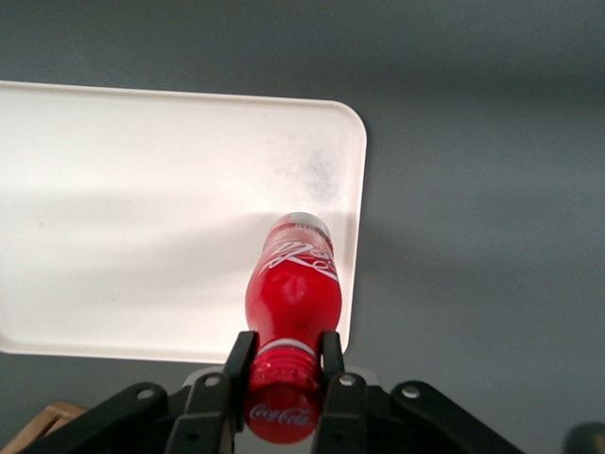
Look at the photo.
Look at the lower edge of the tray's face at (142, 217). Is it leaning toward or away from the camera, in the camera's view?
away
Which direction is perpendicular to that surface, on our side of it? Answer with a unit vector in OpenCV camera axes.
[0.01, 0.24, -0.97]
